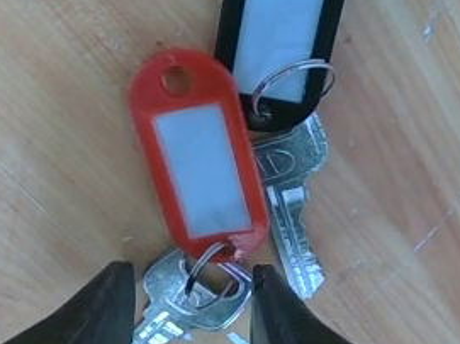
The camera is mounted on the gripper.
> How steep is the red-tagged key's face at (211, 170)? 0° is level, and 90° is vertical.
4°
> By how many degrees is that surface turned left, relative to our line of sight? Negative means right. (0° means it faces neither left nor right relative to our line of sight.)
-2
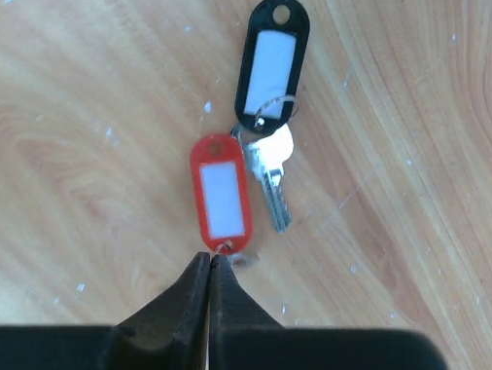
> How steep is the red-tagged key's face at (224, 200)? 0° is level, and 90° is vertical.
6°
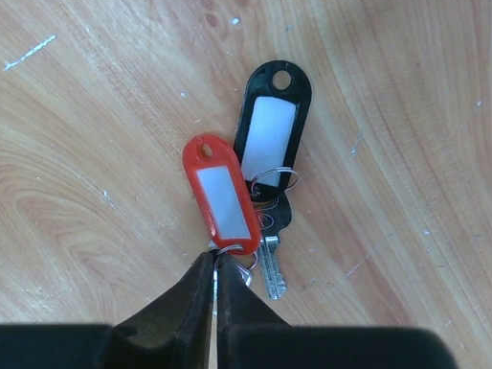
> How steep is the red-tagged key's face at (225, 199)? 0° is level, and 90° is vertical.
5°
